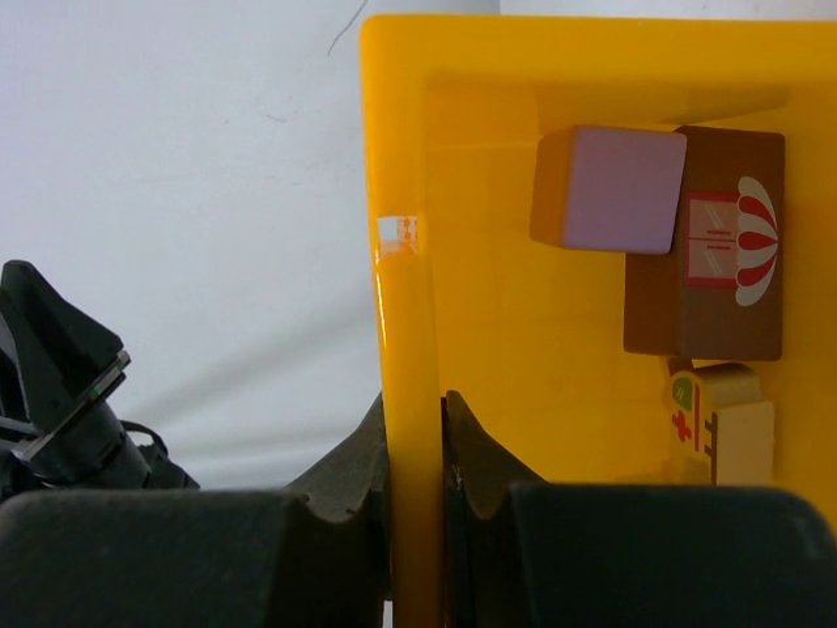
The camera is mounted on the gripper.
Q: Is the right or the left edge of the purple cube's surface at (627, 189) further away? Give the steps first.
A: Normal (right, down, forward): x=0.09, y=0.27, z=-0.96
Result: right
